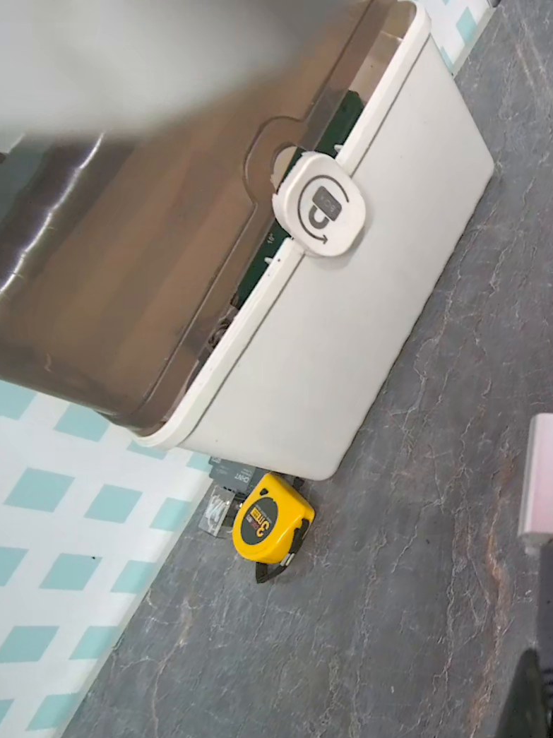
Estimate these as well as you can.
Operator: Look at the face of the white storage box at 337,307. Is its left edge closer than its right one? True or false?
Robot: true
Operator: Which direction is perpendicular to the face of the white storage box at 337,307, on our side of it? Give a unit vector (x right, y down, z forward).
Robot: [0.56, 0.30, -0.77]
